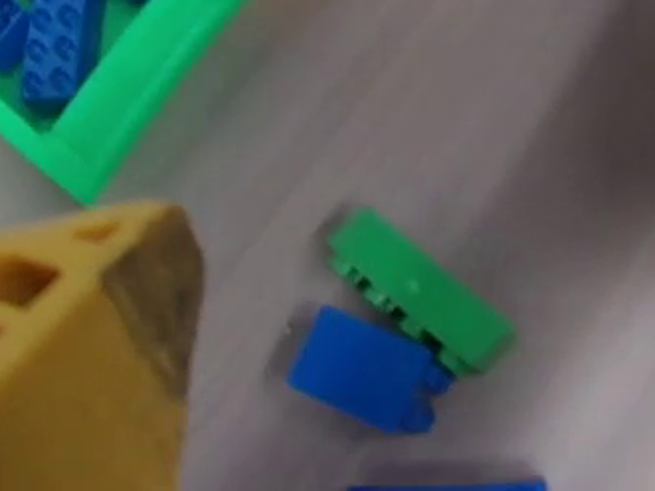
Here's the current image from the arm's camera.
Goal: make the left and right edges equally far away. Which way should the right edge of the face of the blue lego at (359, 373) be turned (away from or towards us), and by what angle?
Turn it away from us by 15°.
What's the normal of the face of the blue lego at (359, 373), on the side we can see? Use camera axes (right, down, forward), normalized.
x=-0.28, y=-0.23, z=-0.93
